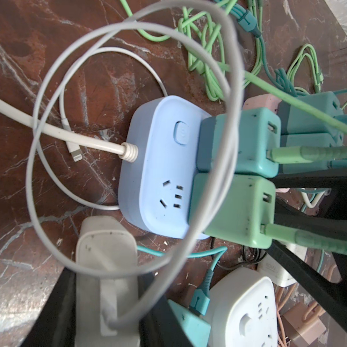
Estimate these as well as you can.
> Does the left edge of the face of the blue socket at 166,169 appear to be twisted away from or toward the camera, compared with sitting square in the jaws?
toward the camera
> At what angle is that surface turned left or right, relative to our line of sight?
right by 44°
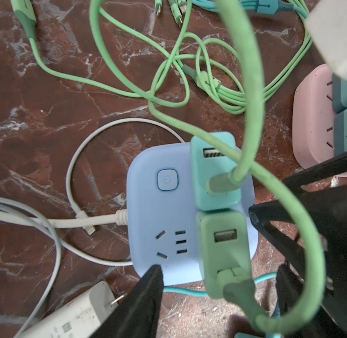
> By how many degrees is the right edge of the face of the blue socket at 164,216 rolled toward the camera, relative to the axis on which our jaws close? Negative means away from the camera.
-7
